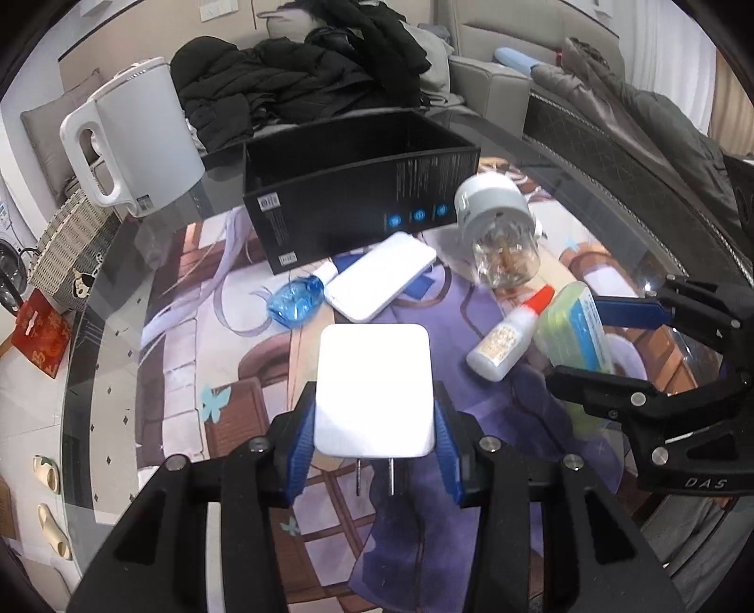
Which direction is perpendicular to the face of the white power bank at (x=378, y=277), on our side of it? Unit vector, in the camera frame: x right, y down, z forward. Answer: (-0.01, -0.58, -0.81)
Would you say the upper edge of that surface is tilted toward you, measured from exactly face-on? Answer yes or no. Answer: no
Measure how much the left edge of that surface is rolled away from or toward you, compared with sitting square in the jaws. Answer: 2° away
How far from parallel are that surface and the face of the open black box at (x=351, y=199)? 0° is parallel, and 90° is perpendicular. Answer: 89°
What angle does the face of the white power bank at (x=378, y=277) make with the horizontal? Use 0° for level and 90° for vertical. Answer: 2°
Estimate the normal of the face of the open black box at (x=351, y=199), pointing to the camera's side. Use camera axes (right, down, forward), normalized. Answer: (0.37, 0.74, -0.56)
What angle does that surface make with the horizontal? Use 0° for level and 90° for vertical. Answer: 90°
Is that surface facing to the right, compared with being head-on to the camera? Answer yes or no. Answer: yes
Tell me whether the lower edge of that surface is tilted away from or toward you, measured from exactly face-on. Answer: away
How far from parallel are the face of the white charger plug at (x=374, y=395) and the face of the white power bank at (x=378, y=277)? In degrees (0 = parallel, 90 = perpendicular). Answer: 6°
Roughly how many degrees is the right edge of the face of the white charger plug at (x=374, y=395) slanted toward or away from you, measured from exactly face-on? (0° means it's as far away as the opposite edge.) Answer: 0°
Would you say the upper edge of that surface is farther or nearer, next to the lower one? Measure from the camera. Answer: farther
